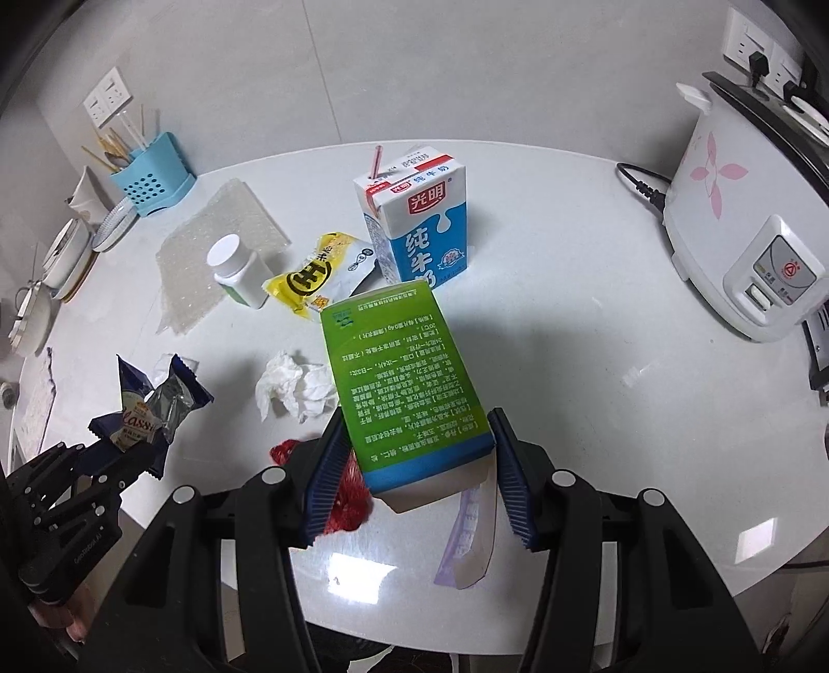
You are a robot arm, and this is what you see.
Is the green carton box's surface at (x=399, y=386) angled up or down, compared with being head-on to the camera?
up
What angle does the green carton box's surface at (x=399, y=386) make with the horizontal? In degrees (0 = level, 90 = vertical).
6°
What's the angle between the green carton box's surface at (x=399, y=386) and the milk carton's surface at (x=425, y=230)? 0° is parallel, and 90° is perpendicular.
85°
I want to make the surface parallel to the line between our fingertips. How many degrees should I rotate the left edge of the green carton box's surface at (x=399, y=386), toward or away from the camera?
0°
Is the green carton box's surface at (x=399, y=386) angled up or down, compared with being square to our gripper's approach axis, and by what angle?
41° up
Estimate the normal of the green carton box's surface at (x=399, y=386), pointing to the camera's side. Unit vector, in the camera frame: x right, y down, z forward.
[-0.01, -0.44, -0.90]
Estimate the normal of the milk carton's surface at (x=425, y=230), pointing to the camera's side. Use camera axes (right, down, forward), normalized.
[0.54, 0.71, -0.45]
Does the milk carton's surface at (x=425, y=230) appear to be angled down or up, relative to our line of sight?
down
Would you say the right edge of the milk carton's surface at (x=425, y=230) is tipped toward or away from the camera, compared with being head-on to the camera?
away
